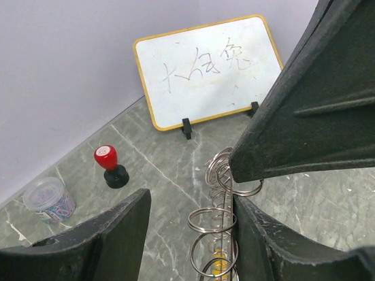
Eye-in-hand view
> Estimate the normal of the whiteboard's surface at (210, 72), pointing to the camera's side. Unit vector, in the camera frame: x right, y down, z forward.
(0.01, -0.27, -0.96)
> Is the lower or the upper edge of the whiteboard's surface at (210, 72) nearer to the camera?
lower
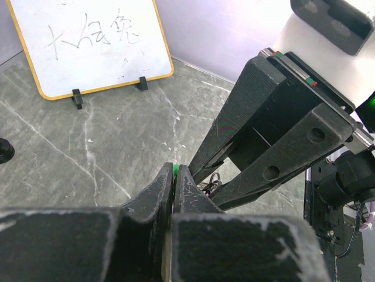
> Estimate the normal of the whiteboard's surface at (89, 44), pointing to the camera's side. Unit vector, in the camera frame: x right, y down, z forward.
(0.46, -0.03, -0.89)
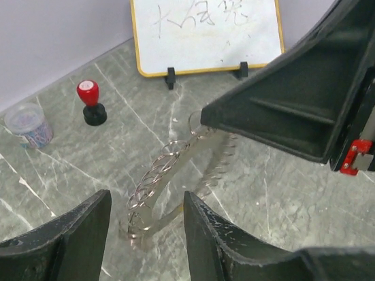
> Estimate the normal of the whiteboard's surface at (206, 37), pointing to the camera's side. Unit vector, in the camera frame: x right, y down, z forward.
(0.15, -0.13, -0.98)
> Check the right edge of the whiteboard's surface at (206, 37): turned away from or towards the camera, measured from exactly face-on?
away
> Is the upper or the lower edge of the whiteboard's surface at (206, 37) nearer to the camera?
lower
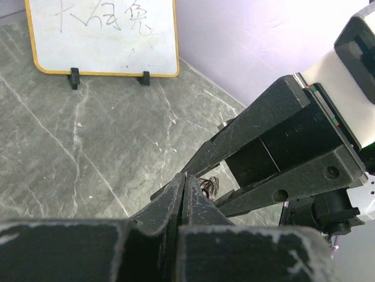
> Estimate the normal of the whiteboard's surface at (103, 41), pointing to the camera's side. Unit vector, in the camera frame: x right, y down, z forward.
(0.52, 0.04, -0.85)
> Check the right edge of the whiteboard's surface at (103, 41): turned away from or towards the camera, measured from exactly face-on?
away
